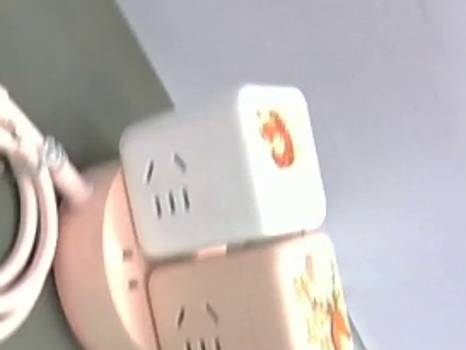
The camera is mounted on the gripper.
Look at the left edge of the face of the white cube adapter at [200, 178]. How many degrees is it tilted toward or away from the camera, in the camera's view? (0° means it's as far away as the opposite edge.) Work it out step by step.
Normal (right, down, forward): [-0.46, 0.00, -0.89]
Result: 30 degrees away

